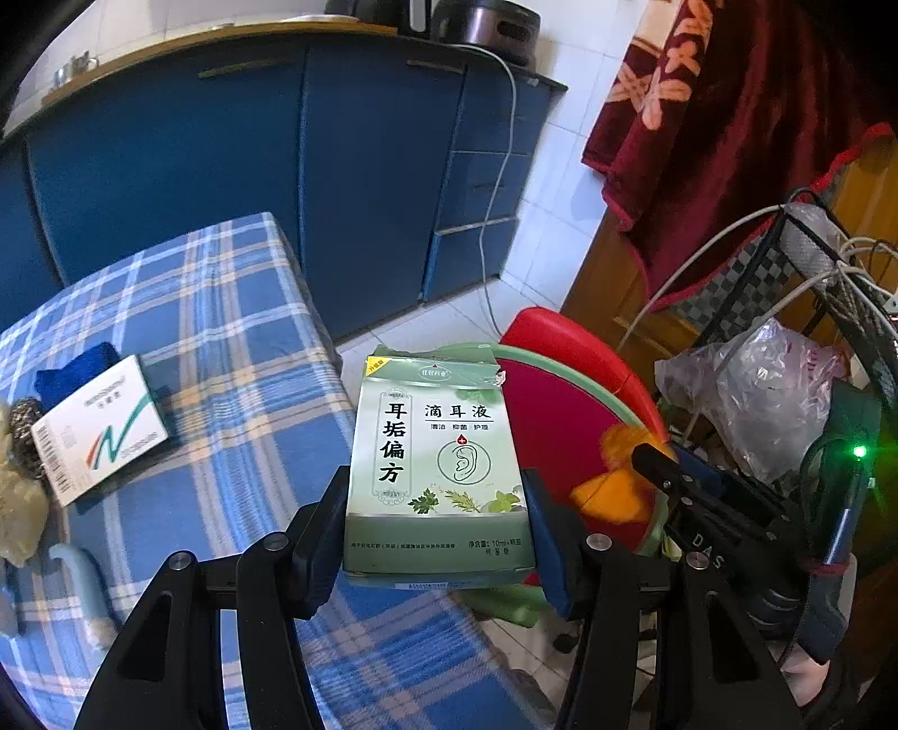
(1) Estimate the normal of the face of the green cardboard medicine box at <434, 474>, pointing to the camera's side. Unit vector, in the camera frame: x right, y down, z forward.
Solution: [0.10, -0.72, -0.68]
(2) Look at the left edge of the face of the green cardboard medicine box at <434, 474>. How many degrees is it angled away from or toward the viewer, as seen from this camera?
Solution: toward by 5 deg
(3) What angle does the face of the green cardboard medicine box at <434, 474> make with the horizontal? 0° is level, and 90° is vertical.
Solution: 7 deg
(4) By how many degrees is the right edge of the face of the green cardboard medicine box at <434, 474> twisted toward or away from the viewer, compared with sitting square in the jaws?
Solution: away by 4 deg
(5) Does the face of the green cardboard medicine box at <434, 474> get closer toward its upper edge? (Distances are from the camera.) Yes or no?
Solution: no
